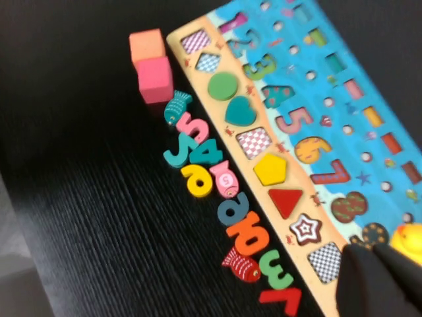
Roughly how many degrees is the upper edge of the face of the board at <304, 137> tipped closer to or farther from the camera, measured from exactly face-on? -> Farther from the camera by 23°.
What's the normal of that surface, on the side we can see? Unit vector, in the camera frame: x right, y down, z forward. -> [-0.01, -0.34, -0.94]
